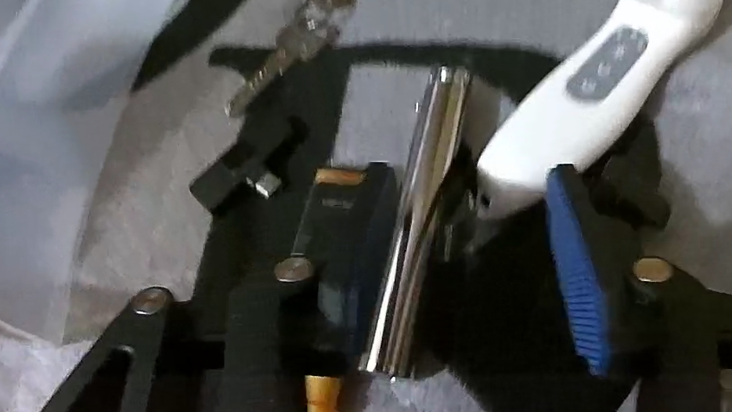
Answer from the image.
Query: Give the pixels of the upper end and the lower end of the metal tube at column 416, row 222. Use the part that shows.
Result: column 450, row 66 and column 384, row 375
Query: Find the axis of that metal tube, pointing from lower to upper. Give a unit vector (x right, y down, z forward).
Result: [0.25, -0.88, 0.40]
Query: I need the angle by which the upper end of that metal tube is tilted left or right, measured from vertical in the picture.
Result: 12 degrees right
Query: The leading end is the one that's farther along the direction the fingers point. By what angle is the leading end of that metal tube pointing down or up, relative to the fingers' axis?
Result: 32 degrees up
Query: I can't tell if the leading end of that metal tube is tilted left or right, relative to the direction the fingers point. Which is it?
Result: right
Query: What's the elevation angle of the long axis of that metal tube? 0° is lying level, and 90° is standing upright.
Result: 1 degree
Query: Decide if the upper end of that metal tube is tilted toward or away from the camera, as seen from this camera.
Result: away
